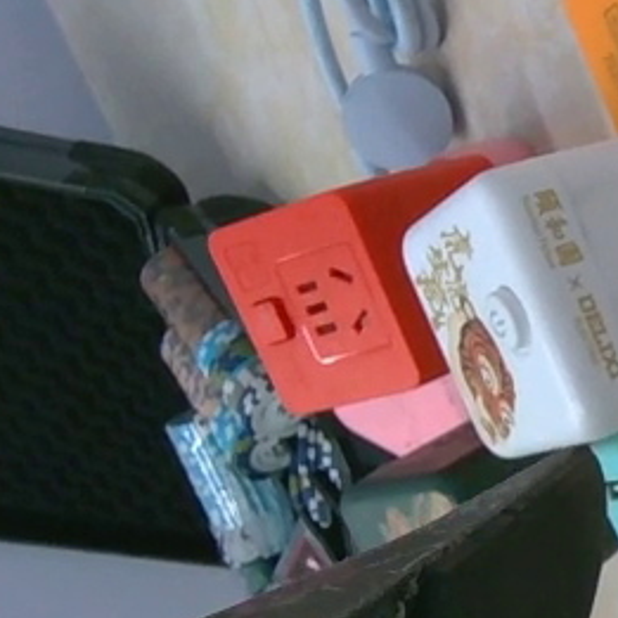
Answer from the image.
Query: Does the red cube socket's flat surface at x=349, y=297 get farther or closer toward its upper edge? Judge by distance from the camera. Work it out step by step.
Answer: Normal (right, down, forward): (-0.72, 0.30, -0.62)
Result: Closer
